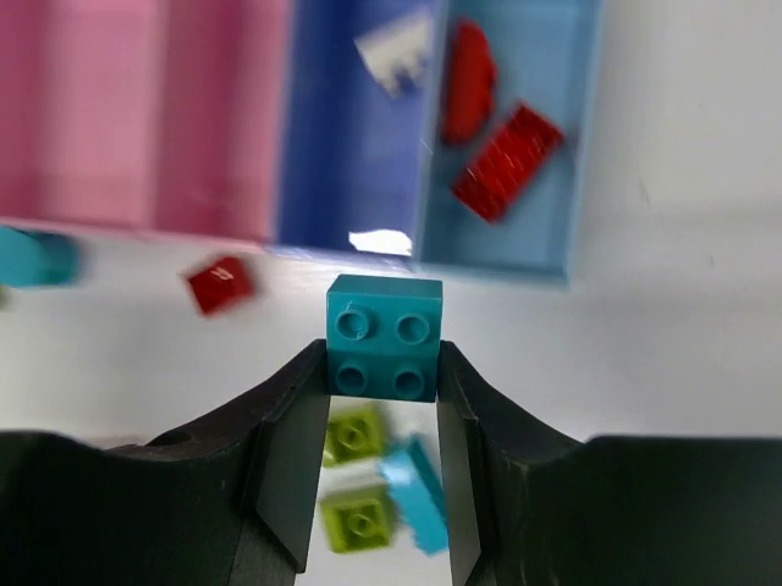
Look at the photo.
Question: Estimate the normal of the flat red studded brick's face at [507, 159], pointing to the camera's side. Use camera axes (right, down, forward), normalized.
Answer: x=-0.22, y=0.05, z=-0.97

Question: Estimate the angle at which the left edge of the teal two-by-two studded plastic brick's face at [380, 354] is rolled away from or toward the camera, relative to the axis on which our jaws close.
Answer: 5° away.

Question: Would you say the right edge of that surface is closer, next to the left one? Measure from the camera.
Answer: Yes.

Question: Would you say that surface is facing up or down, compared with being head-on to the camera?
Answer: Down.

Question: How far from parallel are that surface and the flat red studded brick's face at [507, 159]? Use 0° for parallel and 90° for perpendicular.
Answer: 11°.

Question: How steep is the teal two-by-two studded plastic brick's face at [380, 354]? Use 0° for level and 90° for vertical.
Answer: 9°.

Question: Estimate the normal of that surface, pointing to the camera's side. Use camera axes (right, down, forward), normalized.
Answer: x=-0.12, y=0.22, z=-0.97

